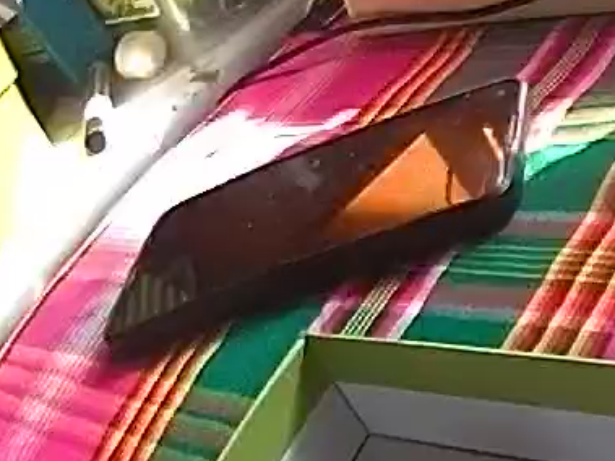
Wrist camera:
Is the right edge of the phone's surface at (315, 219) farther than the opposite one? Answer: no
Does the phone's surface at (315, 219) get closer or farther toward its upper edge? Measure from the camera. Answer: farther
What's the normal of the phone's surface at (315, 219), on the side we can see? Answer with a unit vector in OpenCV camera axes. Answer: (-0.48, -0.75, -0.46)
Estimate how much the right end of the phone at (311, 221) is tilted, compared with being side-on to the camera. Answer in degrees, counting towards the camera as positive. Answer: 23
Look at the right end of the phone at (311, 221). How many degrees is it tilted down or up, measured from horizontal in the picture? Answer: 23 degrees up
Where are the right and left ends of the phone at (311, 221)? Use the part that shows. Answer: (540, 132) and (93, 324)
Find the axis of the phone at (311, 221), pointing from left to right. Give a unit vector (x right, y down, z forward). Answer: (0.87, -0.32, -0.38)
